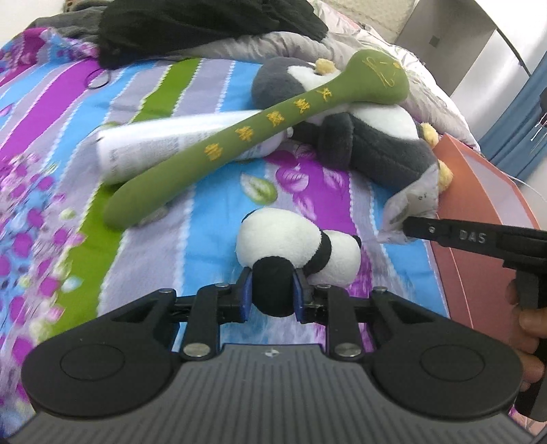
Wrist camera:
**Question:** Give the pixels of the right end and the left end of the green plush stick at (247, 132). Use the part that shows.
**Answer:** (401, 65) and (105, 223)

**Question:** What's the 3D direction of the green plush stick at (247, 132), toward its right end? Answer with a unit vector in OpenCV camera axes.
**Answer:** [0.79, -0.55, 0.27]

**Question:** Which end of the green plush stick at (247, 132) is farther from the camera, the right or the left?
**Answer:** The right end.

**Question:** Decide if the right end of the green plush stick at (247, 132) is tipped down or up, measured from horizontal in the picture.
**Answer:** Up.

